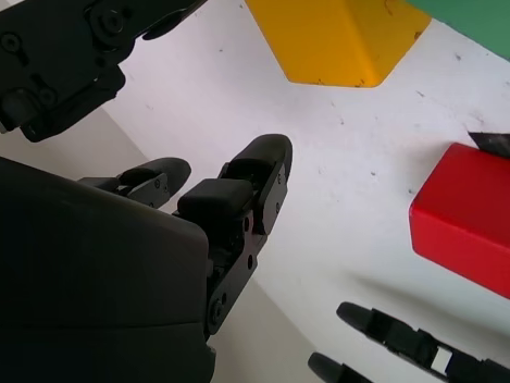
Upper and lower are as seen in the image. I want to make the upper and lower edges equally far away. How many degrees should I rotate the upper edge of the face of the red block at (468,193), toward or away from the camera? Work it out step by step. Normal (right, down, forward): [-0.24, -0.59, -0.77]
Result: turn it 37 degrees toward the camera
